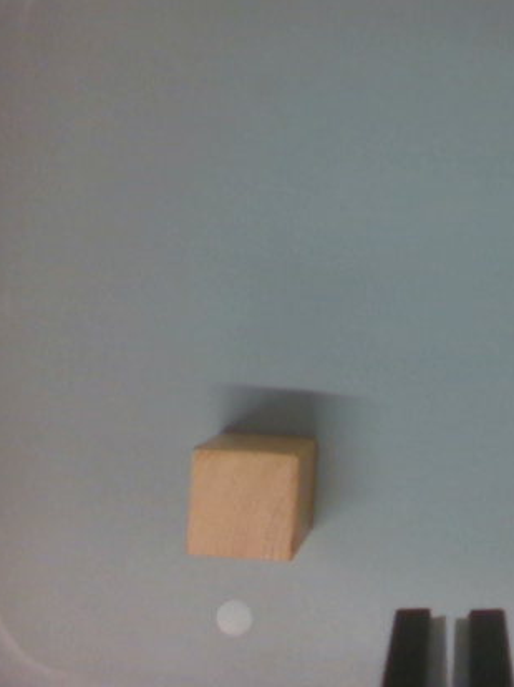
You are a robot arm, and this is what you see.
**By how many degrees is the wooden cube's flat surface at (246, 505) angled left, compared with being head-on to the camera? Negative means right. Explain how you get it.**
Normal (right, down, forward): [-0.24, 0.06, -0.97]
Result: 14

